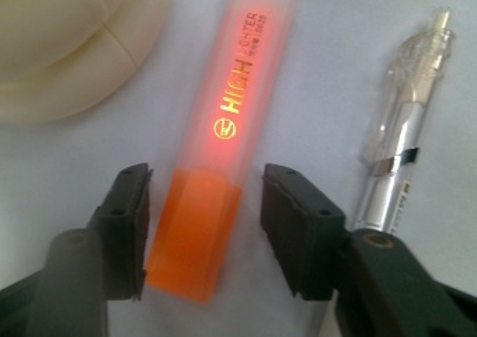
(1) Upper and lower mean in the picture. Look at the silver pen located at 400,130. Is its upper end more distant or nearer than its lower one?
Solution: More distant.
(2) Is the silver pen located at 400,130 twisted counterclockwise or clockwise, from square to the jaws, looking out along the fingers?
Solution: Clockwise.
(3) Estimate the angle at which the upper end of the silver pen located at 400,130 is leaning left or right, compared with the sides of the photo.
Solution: Right by 15°.
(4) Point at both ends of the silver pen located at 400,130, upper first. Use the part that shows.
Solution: 432,10 and 374,233
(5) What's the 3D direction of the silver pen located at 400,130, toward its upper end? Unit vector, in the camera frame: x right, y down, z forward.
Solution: (0.29, -0.94, 0.16)
